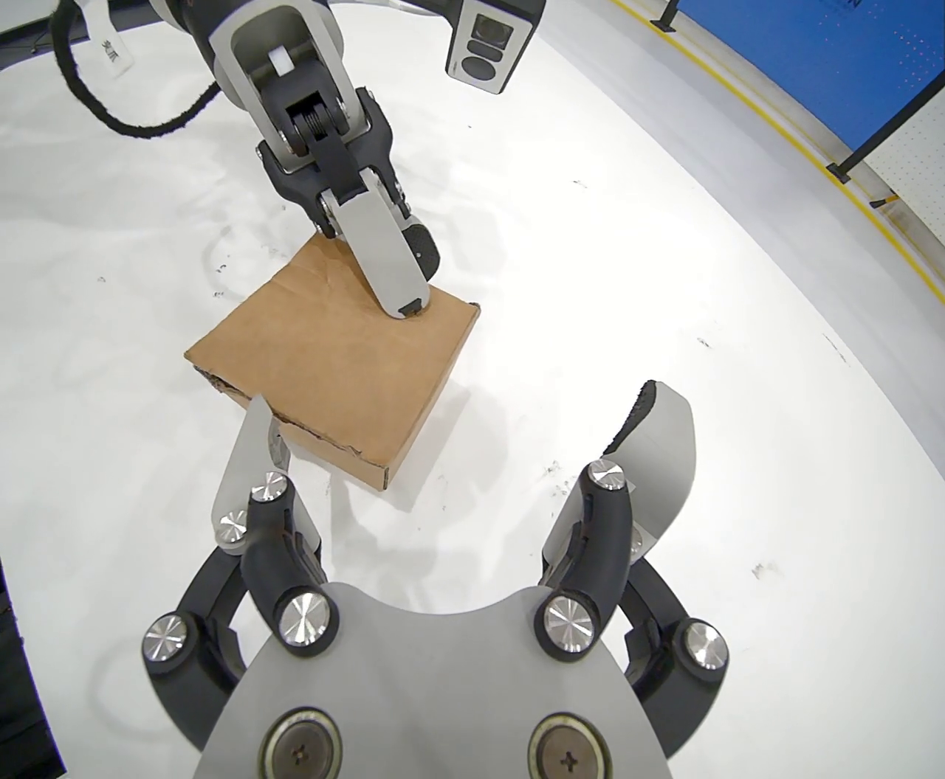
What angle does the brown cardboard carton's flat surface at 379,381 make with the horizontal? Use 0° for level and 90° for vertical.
2 degrees
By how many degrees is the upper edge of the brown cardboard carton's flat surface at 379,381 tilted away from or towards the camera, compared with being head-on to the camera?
25 degrees away from the camera
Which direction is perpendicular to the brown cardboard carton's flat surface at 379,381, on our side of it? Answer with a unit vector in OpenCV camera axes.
[0.21, -0.39, -0.89]
